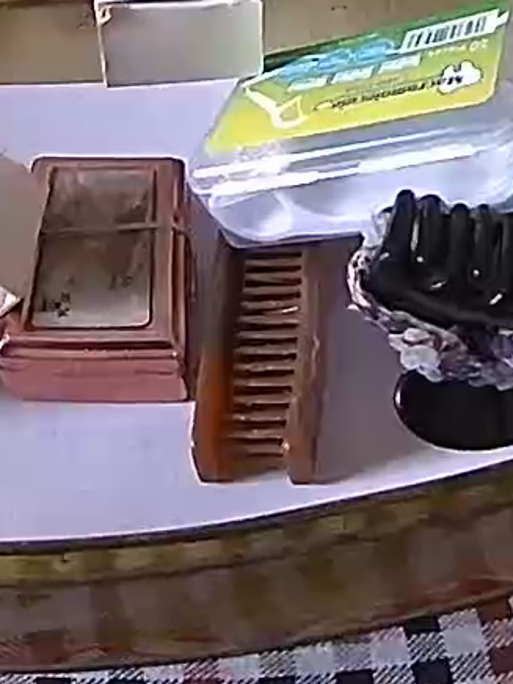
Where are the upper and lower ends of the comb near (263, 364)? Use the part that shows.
(276, 239) and (250, 488)

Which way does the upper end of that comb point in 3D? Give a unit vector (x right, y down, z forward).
(0.09, -0.78, 0.62)

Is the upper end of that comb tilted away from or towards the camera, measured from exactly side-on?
Away

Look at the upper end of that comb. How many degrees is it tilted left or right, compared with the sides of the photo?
Right by 6 degrees

